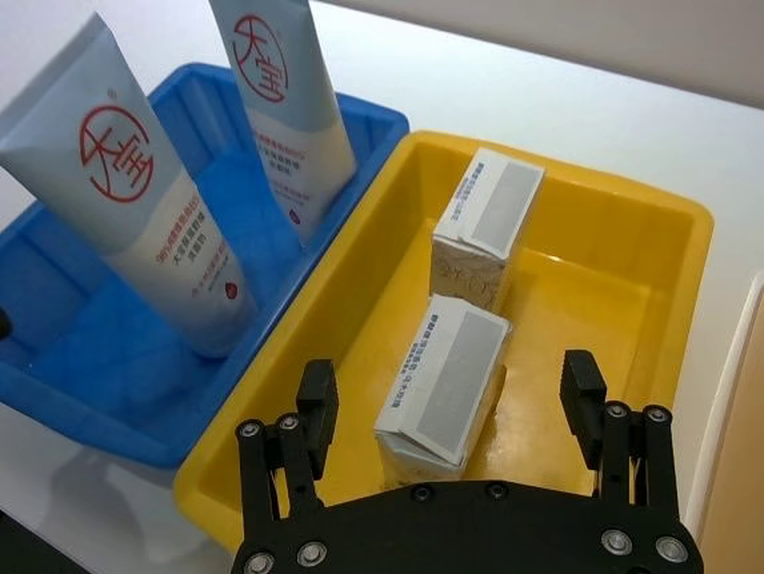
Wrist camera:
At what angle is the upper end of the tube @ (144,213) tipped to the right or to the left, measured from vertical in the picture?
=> To the left by 38°.
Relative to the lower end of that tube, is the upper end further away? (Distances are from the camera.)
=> No.
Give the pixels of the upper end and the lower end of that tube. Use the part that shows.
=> (12,44) and (244,343)
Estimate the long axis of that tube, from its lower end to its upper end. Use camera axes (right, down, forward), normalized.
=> [-0.20, -0.62, -0.76]
